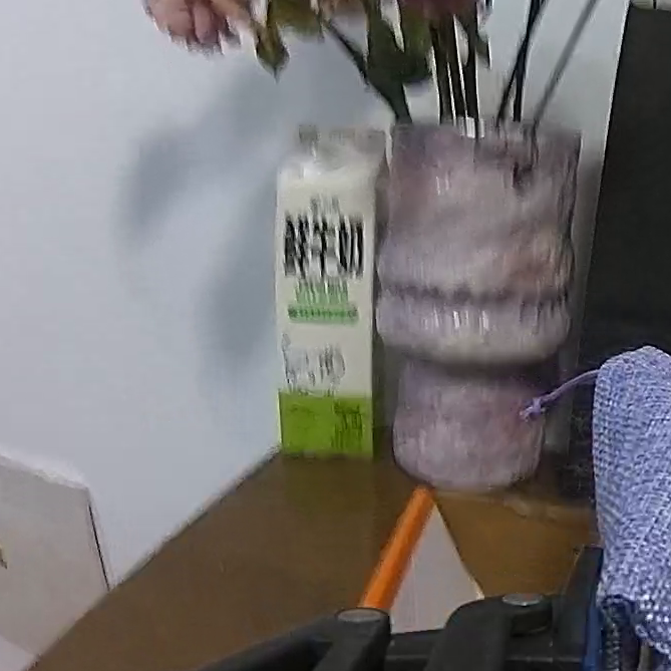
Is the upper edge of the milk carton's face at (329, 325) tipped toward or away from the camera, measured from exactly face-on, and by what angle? Toward by 14 deg
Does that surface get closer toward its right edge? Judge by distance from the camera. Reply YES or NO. YES
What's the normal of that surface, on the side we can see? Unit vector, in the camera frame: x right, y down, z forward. x=-0.23, y=0.24, z=-0.94
